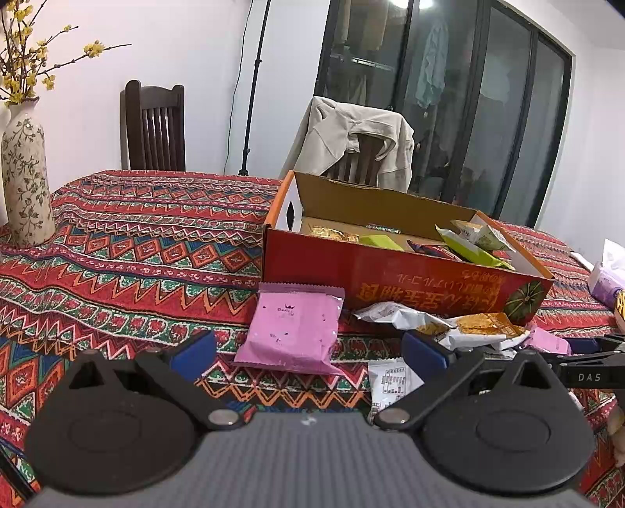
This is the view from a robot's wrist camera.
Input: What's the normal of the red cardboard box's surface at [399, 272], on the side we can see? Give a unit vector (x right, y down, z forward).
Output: (-0.04, 0.51, -0.86)
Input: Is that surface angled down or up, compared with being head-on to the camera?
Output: Down.
